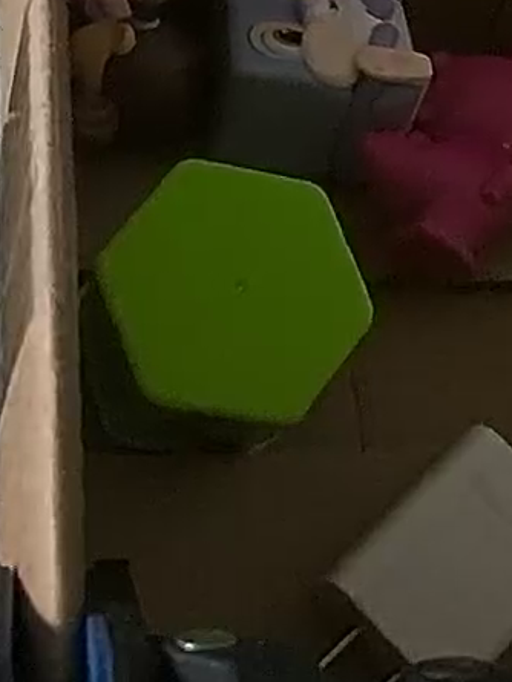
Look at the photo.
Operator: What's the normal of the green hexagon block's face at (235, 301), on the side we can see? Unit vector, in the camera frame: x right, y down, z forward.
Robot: [0.22, -0.21, -0.95]
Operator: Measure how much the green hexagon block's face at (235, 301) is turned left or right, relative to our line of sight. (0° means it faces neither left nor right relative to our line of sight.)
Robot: Right by 12 degrees.
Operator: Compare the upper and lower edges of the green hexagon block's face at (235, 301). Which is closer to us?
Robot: Lower.
